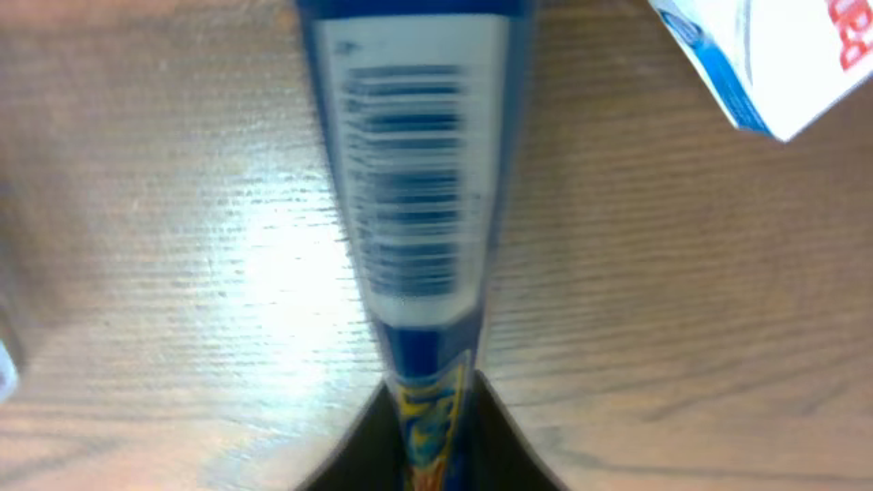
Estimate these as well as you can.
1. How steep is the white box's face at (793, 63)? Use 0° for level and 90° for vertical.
7°.
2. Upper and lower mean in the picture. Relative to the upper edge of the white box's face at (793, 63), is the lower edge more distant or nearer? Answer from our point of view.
More distant.
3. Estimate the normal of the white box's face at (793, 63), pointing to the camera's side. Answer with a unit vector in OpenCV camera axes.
x=-0.04, y=0.54, z=-0.84
